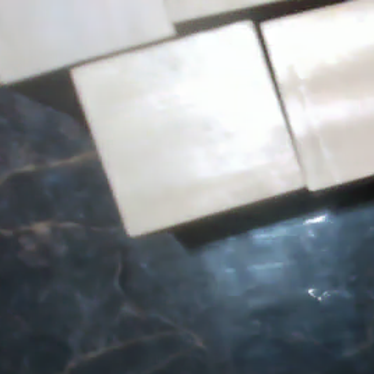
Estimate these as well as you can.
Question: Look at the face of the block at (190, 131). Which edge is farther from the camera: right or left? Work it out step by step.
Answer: Normal (right, down, forward): x=-0.22, y=-0.06, z=-0.97
Result: The left edge

